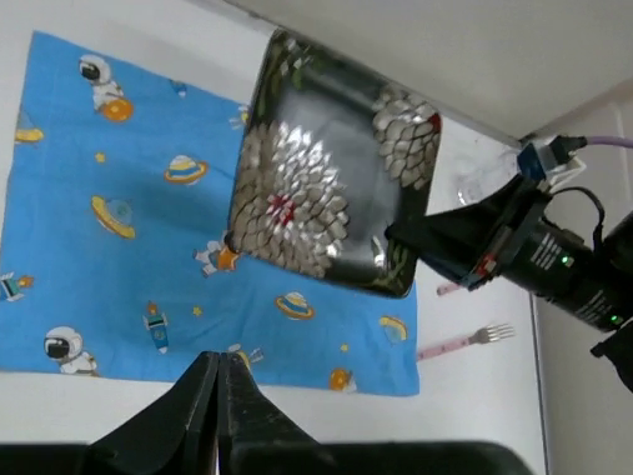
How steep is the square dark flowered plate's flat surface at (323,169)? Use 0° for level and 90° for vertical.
17 deg
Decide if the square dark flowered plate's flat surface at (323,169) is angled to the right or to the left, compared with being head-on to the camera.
Right
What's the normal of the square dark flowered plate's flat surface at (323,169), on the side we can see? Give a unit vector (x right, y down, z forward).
[0.56, -0.01, -0.83]
